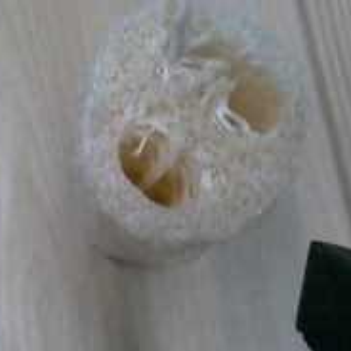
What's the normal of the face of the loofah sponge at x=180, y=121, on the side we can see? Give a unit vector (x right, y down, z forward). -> [0.23, -0.11, -0.97]
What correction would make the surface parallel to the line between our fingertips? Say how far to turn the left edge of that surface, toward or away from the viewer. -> Turn it away from the viewer by 3°.
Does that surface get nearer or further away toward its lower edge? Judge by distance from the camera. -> Nearer.
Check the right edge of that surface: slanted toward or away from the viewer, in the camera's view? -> Away.
